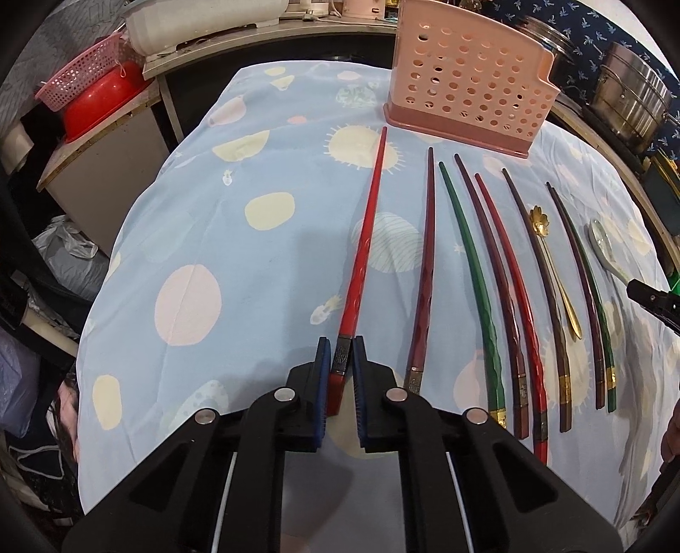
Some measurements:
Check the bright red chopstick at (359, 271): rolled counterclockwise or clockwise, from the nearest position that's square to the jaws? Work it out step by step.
Ends: upper (385, 127); lower (328, 415)
Axis, lower to upper (right, down, forward): x=0.20, y=-0.85, z=0.49
Fingers: x=-0.01, y=-0.26, z=0.96
Result: CW.
